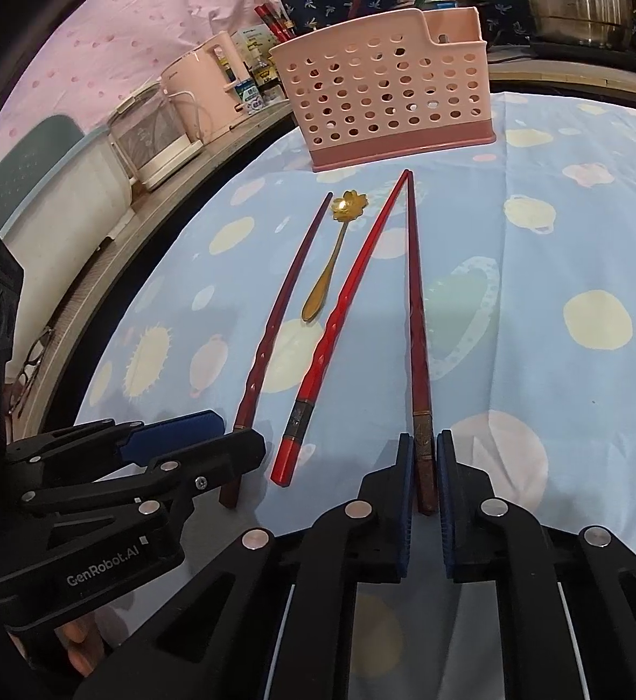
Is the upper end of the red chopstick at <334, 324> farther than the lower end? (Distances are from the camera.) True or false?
true
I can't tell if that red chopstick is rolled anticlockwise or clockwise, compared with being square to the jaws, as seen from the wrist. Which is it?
clockwise
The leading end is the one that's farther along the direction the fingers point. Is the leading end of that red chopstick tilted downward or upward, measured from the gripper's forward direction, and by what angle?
up by 46 deg
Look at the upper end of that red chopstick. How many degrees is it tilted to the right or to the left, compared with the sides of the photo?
right by 22 deg
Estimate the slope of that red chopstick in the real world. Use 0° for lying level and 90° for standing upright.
0 deg
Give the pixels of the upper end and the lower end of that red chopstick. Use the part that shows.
<407, 169> and <278, 485>
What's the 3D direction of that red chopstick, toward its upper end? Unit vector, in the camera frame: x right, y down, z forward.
x=0.34, y=-0.84, z=0.42
